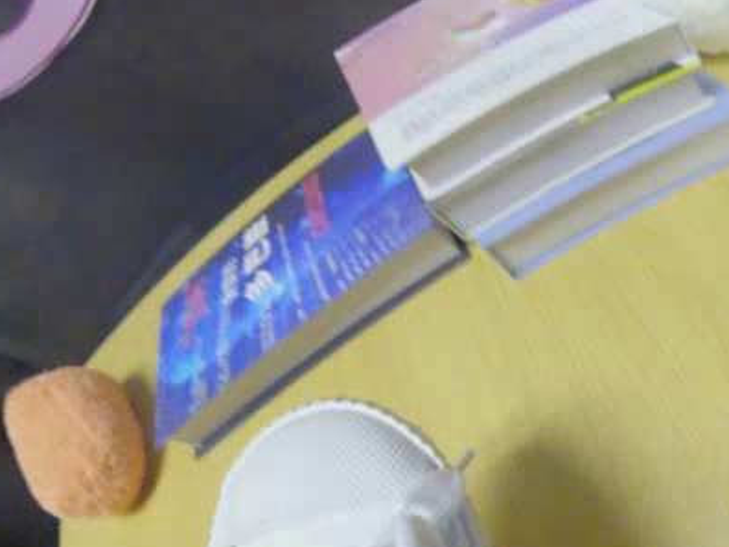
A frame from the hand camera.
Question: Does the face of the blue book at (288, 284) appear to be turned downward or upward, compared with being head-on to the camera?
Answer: upward

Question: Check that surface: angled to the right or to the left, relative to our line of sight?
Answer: to the left

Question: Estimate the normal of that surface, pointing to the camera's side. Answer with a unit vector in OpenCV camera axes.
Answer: x=-0.64, y=-0.50, z=-0.59

